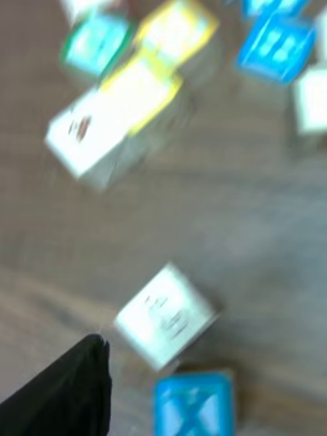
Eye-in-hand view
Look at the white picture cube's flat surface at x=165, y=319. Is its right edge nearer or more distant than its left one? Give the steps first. Normal (right, down, forward): (-0.23, -0.22, -0.95)
Result: nearer
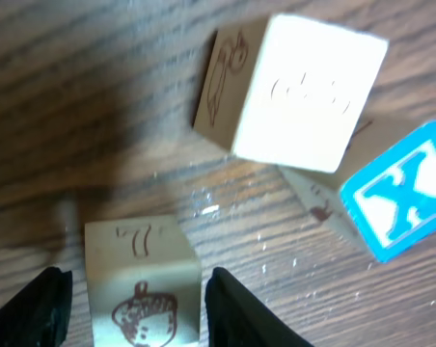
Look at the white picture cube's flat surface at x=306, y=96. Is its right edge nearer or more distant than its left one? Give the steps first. Normal (right, down, forward): (0.37, 0.32, -0.87)
Result: more distant
